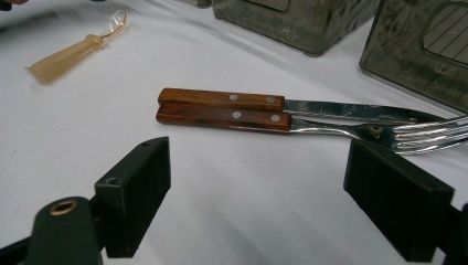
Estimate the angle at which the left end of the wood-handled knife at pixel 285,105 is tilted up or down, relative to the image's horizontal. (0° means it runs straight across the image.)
Up by 6 deg.
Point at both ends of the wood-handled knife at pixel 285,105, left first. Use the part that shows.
158,93 and 442,120
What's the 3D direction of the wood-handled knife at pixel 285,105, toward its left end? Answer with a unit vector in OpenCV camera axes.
(-0.98, -0.12, 0.17)
